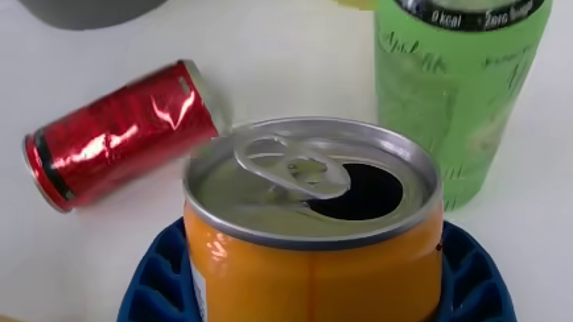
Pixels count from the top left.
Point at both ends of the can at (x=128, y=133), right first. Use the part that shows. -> (x=209, y=88) and (x=36, y=184)
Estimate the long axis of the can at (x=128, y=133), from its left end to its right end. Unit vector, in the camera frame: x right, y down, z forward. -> (0.86, -0.51, 0.08)
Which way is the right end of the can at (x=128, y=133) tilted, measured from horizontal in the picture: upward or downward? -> upward
